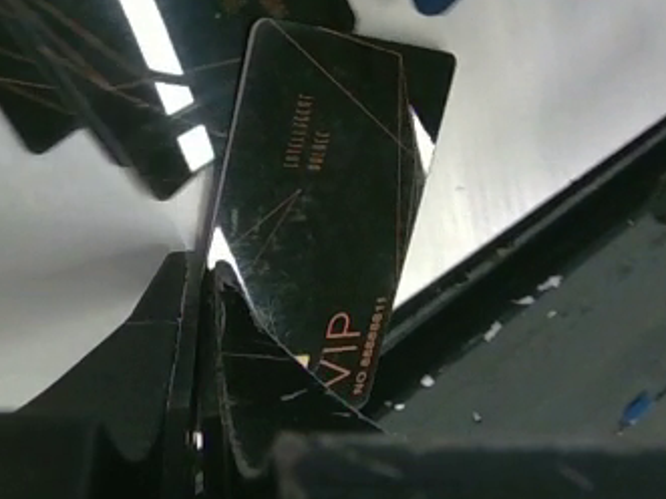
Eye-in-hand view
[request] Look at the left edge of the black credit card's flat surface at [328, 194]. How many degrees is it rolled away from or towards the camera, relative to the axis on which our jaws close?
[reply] Towards by 28 degrees
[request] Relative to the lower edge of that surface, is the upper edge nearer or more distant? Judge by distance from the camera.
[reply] Nearer
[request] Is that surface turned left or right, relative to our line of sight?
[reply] Right
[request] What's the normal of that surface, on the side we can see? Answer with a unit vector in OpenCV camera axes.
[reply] [0.59, 0.31, -0.75]
